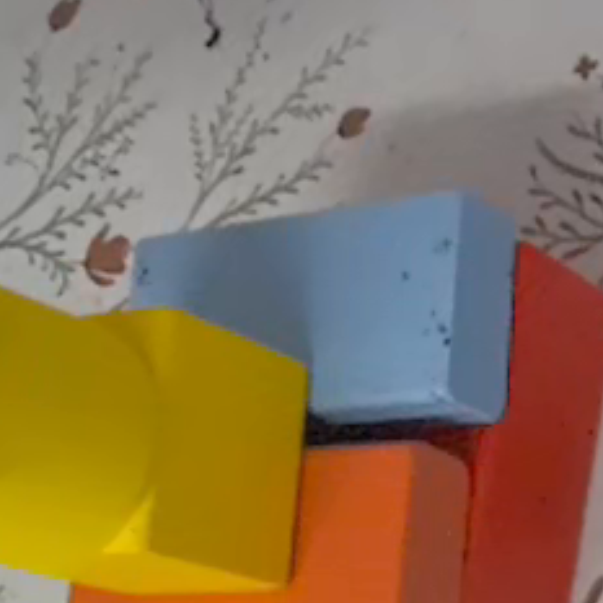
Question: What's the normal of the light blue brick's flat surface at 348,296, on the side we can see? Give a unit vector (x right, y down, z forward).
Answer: (-0.60, -0.29, -0.75)

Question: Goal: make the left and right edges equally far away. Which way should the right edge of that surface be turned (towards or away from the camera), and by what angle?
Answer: turn it away from the camera by 37°

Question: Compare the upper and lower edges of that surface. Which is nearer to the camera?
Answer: the lower edge

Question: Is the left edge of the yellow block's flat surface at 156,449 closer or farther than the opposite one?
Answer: closer

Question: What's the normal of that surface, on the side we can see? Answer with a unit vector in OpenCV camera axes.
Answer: (0.77, -0.08, -0.63)

